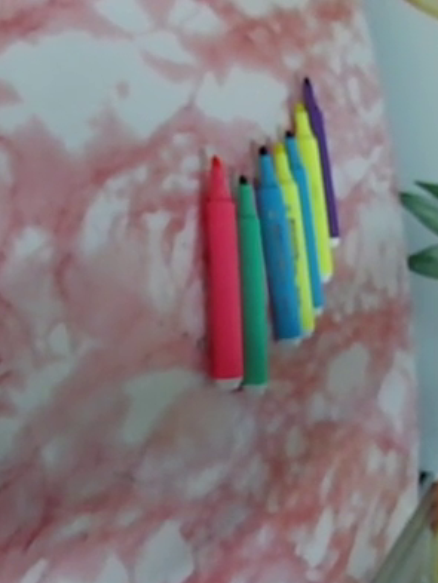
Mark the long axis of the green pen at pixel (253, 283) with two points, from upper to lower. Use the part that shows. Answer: (245, 178) and (258, 389)
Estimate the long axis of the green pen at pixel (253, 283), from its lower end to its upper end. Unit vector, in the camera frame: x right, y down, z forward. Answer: [-0.06, -1.00, -0.01]
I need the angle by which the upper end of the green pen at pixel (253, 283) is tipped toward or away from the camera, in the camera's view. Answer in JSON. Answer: {"direction": "none", "degrees": 0}
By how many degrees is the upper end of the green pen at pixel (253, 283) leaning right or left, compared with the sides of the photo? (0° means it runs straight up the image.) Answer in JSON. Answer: {"direction": "left", "degrees": 4}
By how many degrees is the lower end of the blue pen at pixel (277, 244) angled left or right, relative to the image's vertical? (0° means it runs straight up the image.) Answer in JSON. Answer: {"direction": "right", "degrees": 8}
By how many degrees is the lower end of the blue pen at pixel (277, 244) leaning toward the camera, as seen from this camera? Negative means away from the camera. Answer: -6
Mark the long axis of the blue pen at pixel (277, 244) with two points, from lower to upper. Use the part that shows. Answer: (288, 341) and (262, 149)
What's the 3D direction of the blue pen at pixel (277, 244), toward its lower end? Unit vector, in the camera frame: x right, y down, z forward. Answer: [0.14, 0.98, 0.16]
